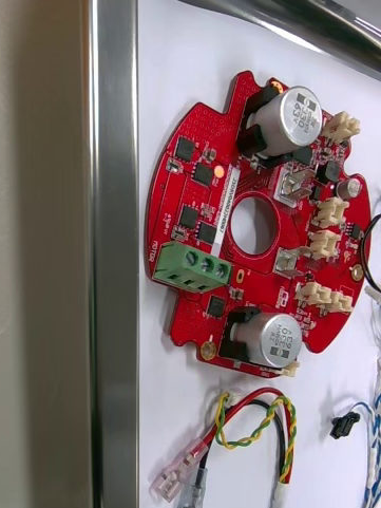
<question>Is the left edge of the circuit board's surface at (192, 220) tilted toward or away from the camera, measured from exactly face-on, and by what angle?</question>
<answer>toward by 32 degrees</answer>
